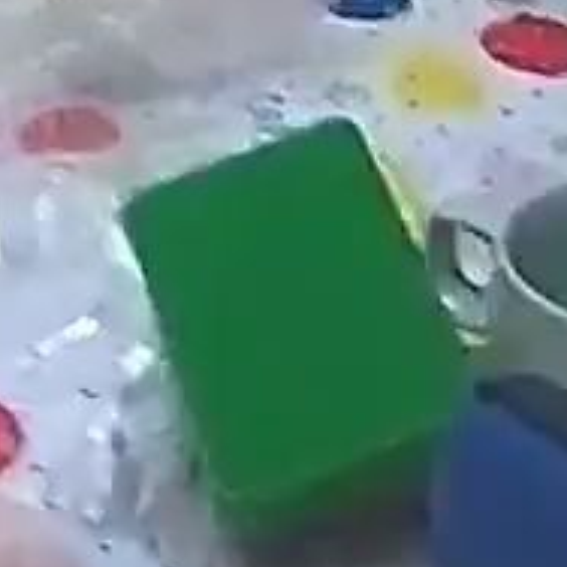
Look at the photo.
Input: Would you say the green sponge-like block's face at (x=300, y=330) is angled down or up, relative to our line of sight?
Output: Up.
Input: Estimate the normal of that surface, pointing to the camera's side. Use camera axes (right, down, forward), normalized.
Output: (-0.18, -0.59, -0.78)
